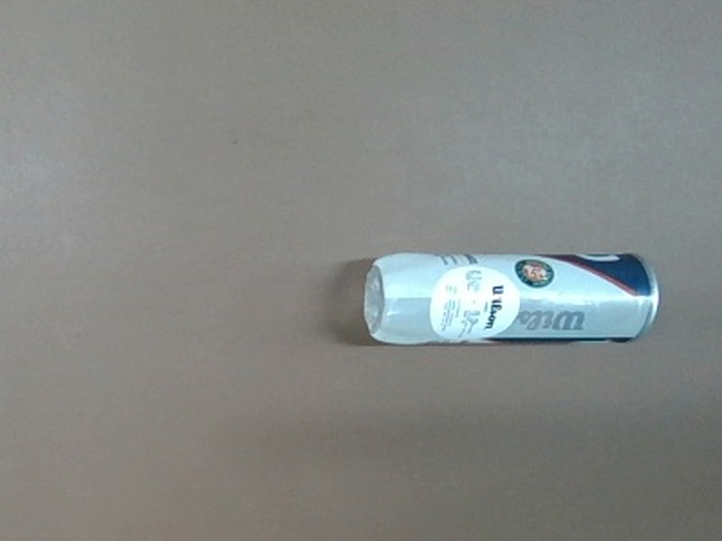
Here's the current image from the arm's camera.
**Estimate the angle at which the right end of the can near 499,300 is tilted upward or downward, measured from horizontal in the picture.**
Up by 1°.

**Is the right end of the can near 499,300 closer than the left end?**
No.

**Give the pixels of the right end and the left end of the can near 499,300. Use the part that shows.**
658,297 and 365,302

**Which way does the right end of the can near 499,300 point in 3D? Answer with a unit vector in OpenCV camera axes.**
x=0.96, y=0.00, z=0.26

